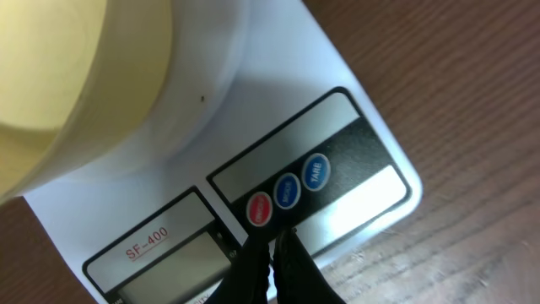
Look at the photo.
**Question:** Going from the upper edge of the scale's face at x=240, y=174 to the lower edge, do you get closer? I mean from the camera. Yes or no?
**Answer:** No.

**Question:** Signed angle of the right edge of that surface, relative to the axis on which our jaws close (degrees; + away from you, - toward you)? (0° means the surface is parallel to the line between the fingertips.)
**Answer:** -3

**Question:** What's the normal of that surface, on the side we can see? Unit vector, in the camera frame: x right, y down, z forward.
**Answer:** x=-0.07, y=0.11, z=-0.99

